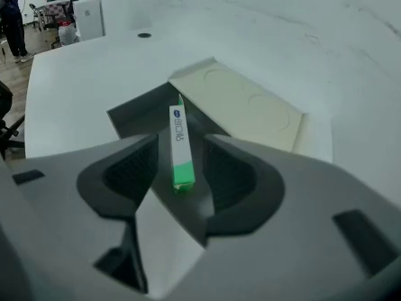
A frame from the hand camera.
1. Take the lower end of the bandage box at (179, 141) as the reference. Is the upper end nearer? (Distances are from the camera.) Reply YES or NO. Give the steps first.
Ends: upper (175, 96); lower (184, 190)
Axis, lower to upper (right, down, forward): (-0.17, -0.93, 0.32)
Result: NO
